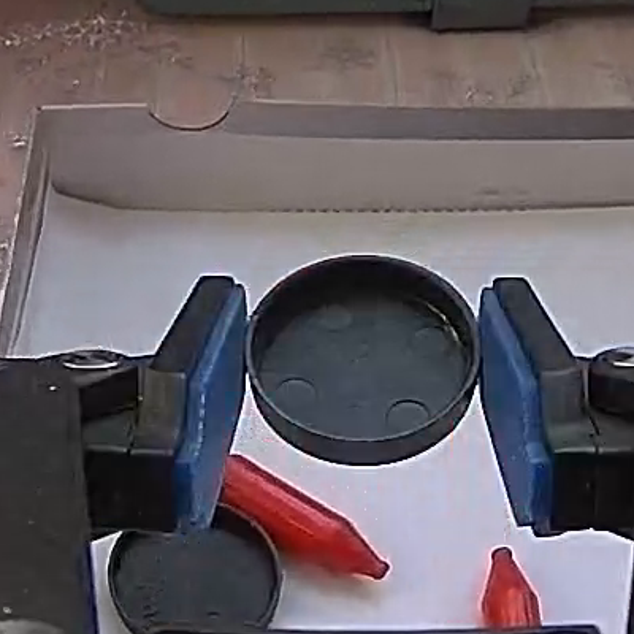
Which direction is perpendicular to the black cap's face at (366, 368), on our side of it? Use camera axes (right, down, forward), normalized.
(-0.08, -0.46, -0.88)
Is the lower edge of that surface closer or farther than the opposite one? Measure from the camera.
Closer
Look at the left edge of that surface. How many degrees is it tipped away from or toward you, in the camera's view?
Away by 3 degrees
